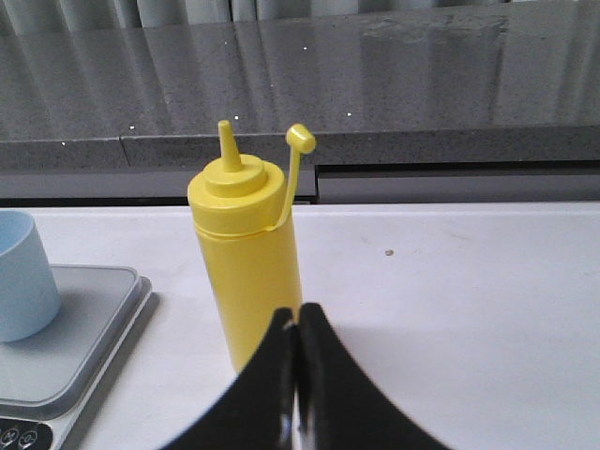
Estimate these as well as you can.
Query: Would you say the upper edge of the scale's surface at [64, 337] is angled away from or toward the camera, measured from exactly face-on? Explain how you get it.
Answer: Normal (right, down, forward): [-0.07, -0.79, -0.61]
Result: Away.
